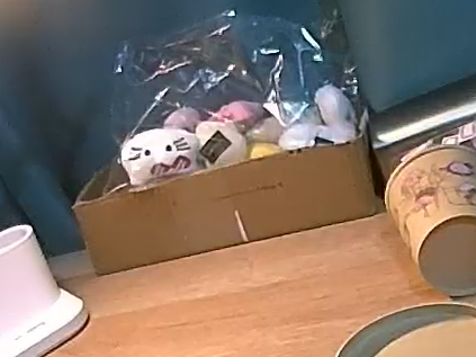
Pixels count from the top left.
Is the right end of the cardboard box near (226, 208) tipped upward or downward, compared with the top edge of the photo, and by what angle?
upward by 14 degrees
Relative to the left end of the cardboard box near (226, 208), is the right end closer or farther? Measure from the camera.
closer
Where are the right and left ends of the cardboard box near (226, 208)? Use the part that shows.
(374, 175) and (81, 245)
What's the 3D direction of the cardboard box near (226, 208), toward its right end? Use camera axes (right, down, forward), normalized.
x=0.95, y=-0.21, z=-0.24
